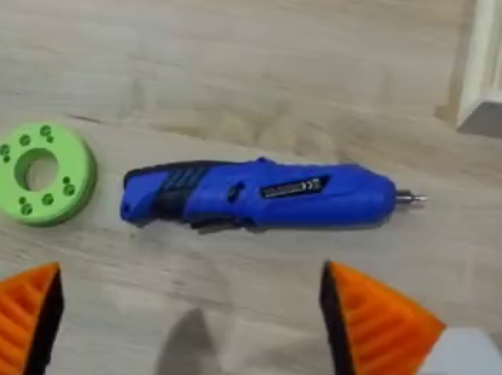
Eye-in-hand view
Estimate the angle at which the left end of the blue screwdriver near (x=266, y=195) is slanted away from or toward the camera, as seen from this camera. 0 deg
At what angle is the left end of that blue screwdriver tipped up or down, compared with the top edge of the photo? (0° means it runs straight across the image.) 2 deg up
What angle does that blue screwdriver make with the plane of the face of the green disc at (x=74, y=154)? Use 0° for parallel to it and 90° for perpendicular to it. 2 deg
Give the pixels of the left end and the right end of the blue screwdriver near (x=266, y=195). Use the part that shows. (x=121, y=190) and (x=425, y=201)
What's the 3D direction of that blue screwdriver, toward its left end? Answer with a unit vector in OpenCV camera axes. x=-1.00, y=-0.04, z=0.04
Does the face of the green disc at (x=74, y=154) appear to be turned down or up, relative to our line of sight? up
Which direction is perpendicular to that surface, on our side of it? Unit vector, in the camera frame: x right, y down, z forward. x=0.00, y=-0.31, z=-0.95
